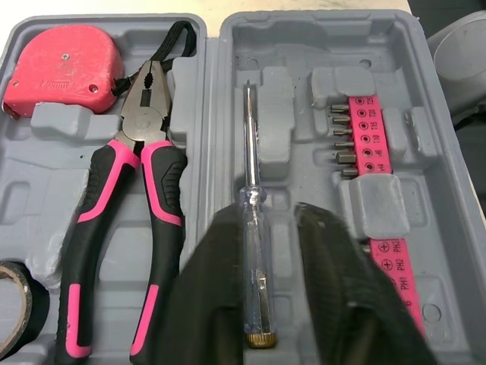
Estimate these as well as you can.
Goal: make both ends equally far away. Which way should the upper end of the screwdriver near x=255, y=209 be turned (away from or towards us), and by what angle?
turn it towards us by 19°
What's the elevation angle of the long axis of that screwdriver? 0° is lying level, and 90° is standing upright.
0°
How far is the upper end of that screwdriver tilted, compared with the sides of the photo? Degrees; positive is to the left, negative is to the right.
4
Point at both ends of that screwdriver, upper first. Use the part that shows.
x=247, y=81 and x=264, y=348
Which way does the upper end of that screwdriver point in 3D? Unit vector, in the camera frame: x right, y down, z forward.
x=-0.05, y=-0.93, z=0.36
